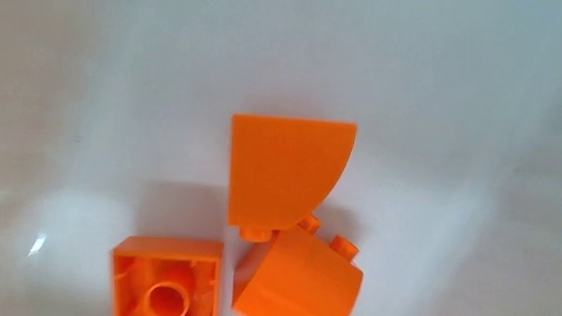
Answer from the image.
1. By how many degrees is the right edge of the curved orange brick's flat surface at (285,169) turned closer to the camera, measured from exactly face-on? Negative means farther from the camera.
-3
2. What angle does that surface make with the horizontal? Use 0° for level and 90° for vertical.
3 degrees.
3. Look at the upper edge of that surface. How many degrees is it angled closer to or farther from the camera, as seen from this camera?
Closer by 7 degrees.
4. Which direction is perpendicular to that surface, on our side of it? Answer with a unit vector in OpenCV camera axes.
[0.04, 0.09, -1.00]
